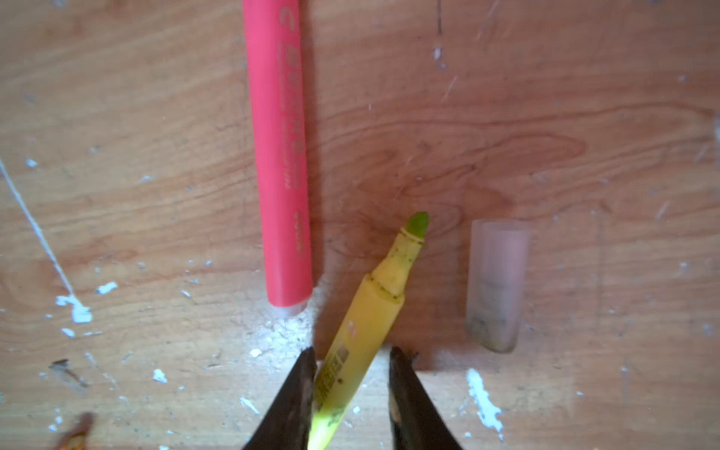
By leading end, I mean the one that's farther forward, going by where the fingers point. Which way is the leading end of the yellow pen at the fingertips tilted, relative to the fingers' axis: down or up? up
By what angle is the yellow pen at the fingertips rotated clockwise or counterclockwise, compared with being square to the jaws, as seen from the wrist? clockwise by 27°
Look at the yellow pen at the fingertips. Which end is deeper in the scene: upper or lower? the lower end
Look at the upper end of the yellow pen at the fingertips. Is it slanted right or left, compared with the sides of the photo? right
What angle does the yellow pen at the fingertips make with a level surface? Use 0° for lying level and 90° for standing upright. 9°
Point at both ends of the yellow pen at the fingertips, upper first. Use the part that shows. (423, 211) and (306, 447)
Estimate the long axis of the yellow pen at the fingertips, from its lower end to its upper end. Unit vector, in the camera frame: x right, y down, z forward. (0.44, -0.89, -0.13)
